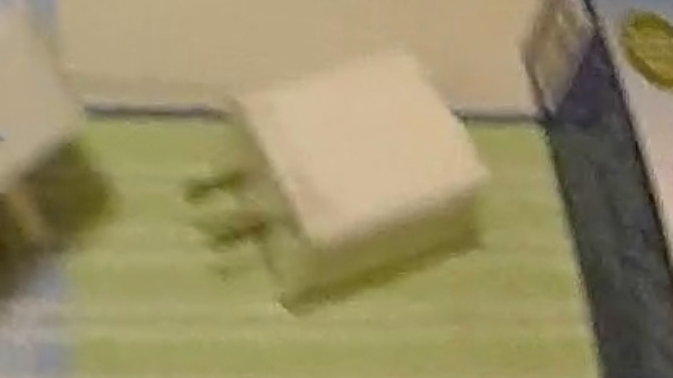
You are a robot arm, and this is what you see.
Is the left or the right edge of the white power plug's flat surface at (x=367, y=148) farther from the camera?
right

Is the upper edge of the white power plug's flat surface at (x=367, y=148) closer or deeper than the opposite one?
deeper

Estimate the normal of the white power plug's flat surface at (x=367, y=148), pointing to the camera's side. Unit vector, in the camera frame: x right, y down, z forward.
x=0.27, y=-0.55, z=-0.79

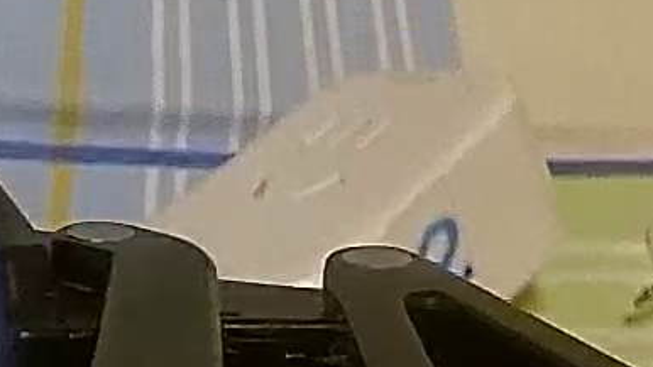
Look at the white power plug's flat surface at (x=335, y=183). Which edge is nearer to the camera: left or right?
right

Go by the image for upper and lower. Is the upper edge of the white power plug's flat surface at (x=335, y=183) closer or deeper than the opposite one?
deeper

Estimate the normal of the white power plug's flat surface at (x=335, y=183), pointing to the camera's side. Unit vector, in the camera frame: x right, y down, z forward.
x=-0.39, y=-0.81, z=-0.43

